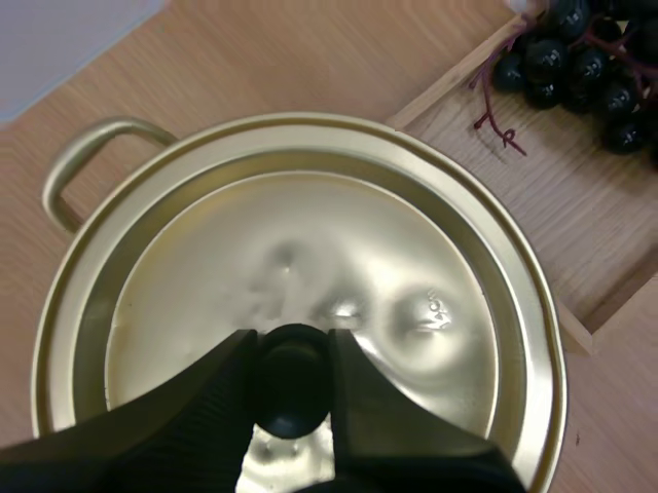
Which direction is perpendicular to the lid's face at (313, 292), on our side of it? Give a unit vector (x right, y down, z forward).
[-0.04, -0.08, -1.00]

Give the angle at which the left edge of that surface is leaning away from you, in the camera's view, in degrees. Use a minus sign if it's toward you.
4

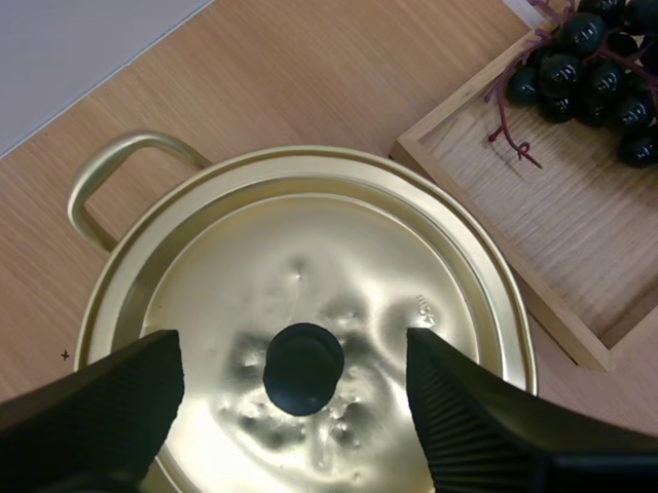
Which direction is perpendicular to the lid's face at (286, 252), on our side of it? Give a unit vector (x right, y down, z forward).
[0.00, -0.20, -0.98]

